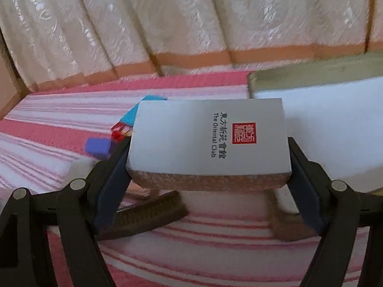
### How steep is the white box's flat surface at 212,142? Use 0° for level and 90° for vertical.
20 degrees

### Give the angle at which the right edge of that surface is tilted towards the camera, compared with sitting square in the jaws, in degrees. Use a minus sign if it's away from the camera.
4

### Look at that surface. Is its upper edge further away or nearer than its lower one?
further away

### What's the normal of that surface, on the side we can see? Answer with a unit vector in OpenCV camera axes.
x=-0.13, y=-0.42, z=-0.90

